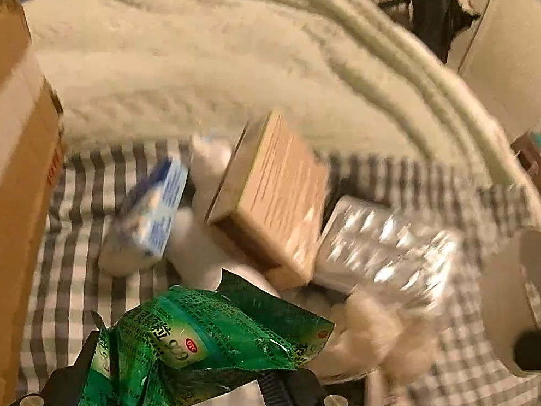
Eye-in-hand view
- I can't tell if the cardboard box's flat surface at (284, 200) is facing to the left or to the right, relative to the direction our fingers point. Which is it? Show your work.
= Normal (right, down, forward): (0.76, -0.28, -0.59)
Fingers: (-0.27, -0.12, 0.96)
Result: right
